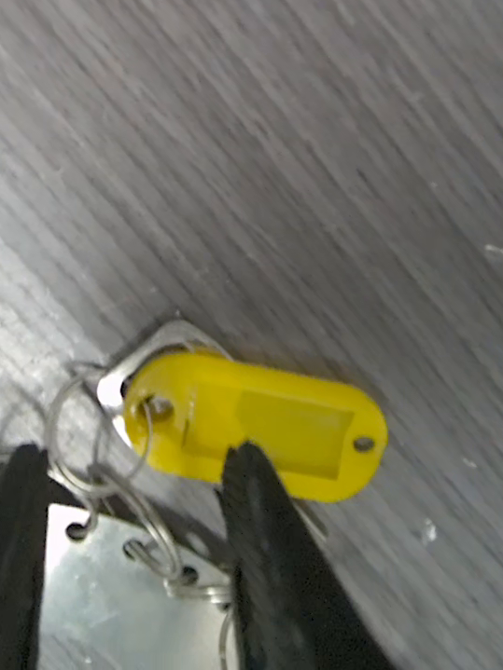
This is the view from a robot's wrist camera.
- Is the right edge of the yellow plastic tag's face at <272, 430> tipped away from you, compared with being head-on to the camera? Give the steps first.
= Normal (right, down, forward): (0.15, 0.45, -0.88)
Result: Yes
